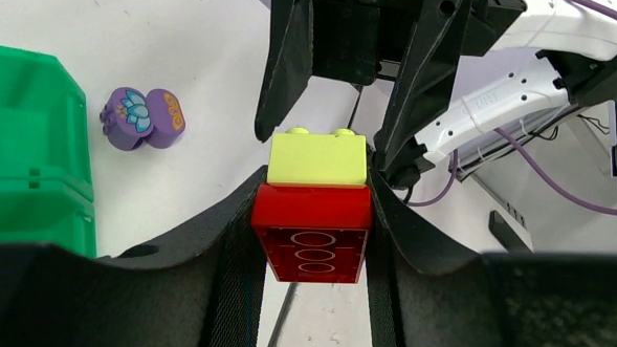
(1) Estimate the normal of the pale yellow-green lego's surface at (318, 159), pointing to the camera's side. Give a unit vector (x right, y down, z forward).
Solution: x=-0.04, y=-0.43, z=-0.90
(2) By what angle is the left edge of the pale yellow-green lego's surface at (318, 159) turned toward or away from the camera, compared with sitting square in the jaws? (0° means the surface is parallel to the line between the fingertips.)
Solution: Toward the camera by 1°.
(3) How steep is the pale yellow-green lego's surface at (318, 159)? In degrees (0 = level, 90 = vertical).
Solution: 41°.
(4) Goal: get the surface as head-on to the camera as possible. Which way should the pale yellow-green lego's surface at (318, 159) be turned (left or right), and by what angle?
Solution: Turn it right by 1°.
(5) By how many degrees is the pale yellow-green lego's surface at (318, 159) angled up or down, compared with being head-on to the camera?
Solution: Up by 28°.
